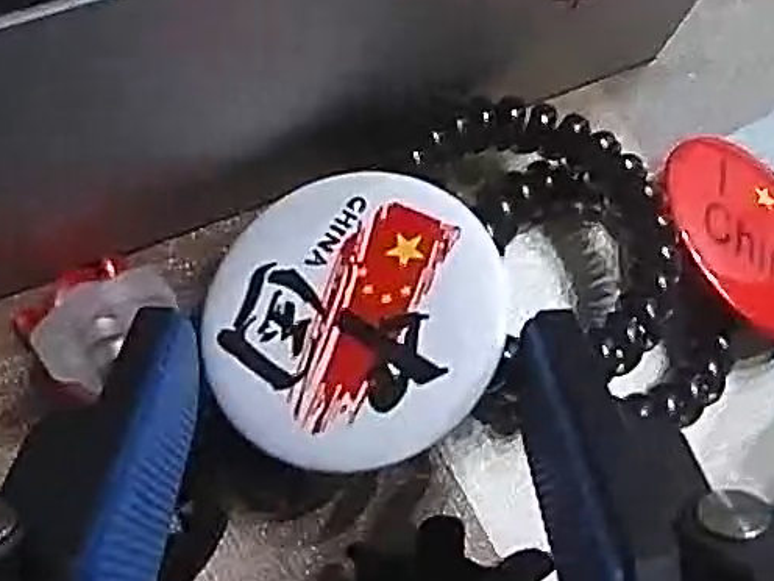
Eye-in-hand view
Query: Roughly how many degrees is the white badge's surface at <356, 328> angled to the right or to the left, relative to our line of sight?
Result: 2 deg left.
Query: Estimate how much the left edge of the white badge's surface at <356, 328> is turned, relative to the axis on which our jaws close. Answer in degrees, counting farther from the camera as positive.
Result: 3
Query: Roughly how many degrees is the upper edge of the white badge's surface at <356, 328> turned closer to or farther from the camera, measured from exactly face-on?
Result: 8 deg farther.
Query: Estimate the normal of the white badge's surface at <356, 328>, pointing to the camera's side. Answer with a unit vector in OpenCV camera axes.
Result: x=-0.01, y=-0.18, z=-0.98
